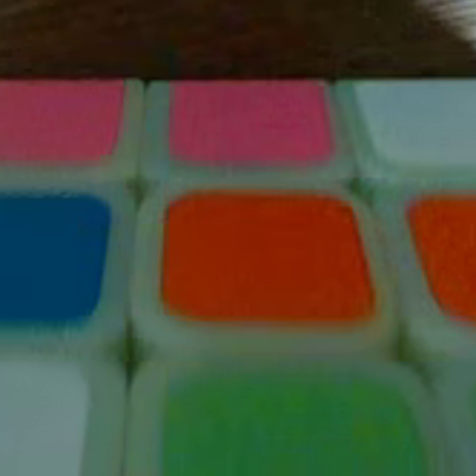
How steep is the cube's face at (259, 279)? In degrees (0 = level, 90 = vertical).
85°
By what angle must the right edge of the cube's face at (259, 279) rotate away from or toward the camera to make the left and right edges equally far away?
turn it toward the camera by 6°
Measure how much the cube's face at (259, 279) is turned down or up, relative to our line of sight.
up by 45°
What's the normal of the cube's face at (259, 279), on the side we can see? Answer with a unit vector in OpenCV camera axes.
(0.06, -0.73, -0.68)
